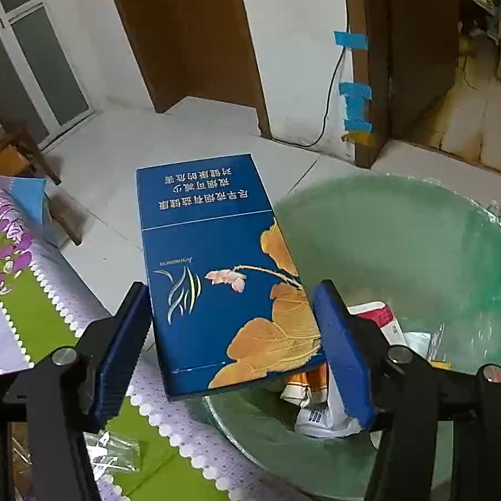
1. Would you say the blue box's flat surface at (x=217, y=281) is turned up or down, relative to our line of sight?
Up
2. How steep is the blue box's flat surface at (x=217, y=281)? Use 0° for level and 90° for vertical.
17°
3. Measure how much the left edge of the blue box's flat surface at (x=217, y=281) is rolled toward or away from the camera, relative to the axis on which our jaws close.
1° toward
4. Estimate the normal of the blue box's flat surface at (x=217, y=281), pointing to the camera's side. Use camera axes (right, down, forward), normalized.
(0.08, -0.52, -0.85)
